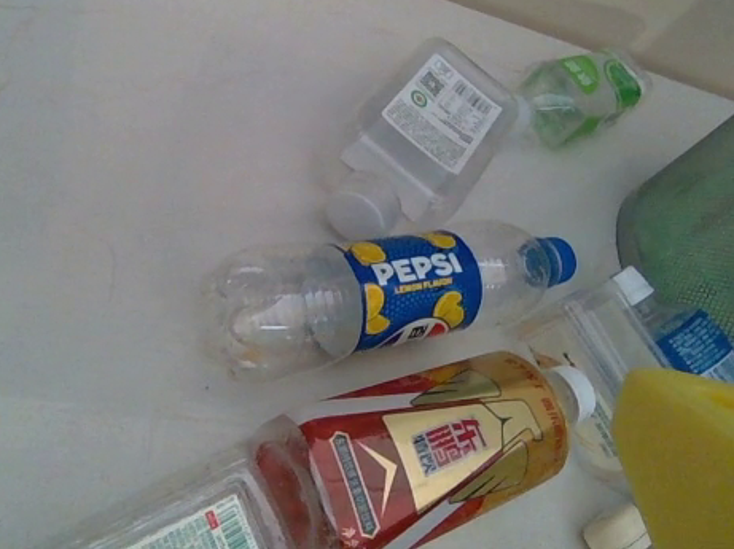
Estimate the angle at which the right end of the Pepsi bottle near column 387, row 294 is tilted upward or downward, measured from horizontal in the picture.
11° up
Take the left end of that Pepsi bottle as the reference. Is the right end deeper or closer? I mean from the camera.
Deeper
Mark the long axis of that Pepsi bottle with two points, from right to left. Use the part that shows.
column 576, row 257 and column 209, row 328
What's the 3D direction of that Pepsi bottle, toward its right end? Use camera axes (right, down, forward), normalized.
(0.84, -0.15, 0.53)
